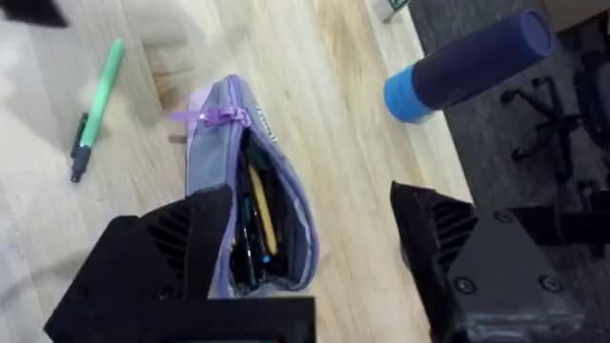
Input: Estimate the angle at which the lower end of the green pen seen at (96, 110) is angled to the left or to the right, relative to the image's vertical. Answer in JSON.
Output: {"direction": "left", "degrees": 20}
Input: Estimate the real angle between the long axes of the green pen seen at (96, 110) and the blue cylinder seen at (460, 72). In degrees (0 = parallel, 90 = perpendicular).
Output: 88 degrees.
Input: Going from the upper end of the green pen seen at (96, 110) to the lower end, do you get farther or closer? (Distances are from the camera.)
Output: Closer.
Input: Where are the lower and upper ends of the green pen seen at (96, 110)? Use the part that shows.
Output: (70, 181) and (121, 40)
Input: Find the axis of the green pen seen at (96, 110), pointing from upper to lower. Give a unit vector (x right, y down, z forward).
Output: [-0.15, 0.95, -0.27]
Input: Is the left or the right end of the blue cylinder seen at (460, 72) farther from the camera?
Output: Left.
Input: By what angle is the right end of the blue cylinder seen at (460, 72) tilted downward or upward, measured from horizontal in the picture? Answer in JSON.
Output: {"direction": "up", "degrees": 26}
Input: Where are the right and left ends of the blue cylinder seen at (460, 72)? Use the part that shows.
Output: (549, 29) and (387, 107)
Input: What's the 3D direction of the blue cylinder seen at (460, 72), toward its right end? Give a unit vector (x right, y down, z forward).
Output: [0.52, -0.19, -0.83]
